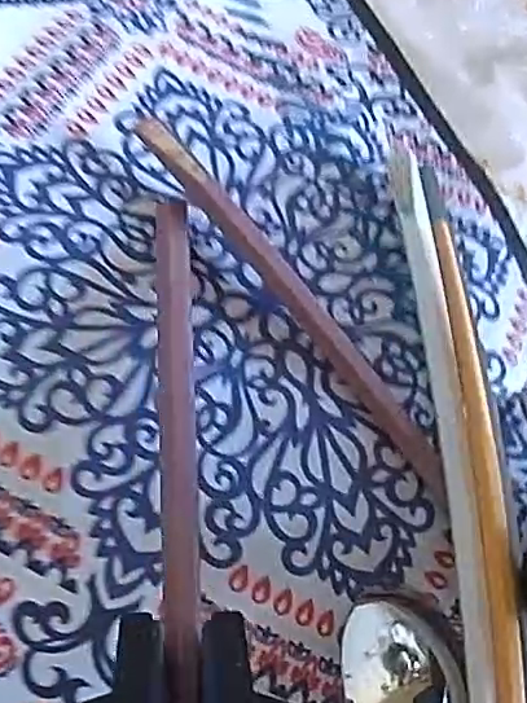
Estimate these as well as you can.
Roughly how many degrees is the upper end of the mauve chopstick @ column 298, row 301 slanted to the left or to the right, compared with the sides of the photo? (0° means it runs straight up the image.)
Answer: 40 deg left.
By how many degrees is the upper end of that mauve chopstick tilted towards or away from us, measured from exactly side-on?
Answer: 12 deg away.
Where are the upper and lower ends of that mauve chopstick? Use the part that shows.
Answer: column 140, row 117 and column 449, row 492
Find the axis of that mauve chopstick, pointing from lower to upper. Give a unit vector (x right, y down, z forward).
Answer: (-0.61, -0.77, 0.17)
